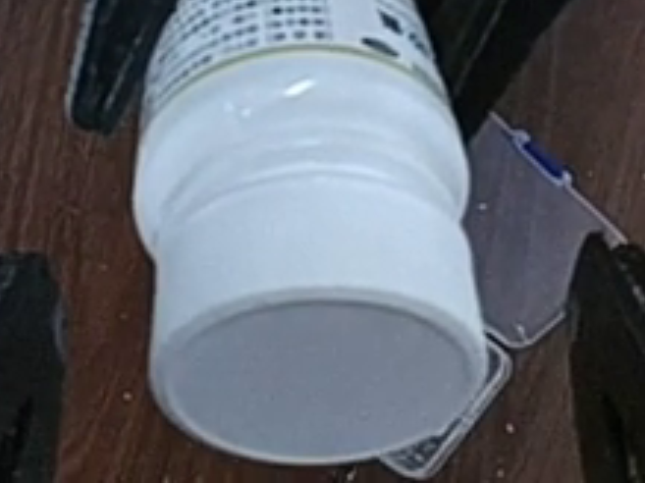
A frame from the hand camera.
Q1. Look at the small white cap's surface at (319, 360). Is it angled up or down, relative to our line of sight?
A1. down

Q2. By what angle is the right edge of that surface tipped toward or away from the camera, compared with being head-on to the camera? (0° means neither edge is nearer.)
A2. away by 5°

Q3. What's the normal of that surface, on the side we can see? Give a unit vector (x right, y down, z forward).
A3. [0.05, 0.71, -0.70]

